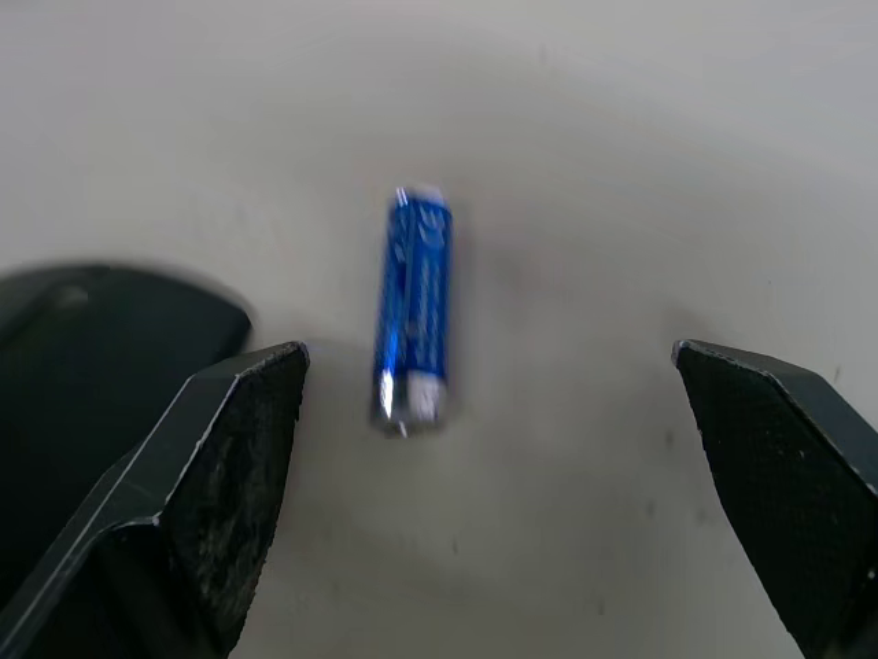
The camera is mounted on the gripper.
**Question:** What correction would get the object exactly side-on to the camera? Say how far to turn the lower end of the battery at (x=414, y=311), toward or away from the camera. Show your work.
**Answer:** Ends: lower (x=408, y=436); upper (x=419, y=186)
Axis, upper to lower (right, down, forward): [-0.02, 0.92, -0.38]
Result: Turn it 26° away from the camera

